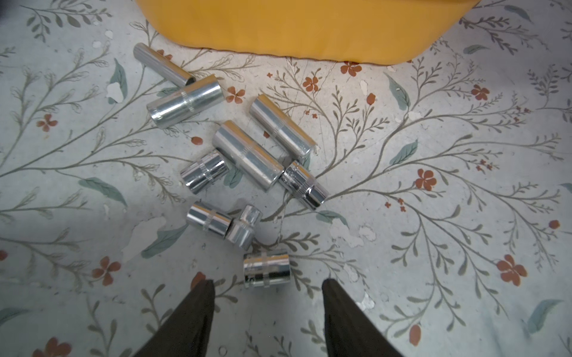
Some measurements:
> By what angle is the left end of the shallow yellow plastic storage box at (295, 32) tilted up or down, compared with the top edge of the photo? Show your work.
Ends: left (143, 25); right (461, 40)
Result: 3° up
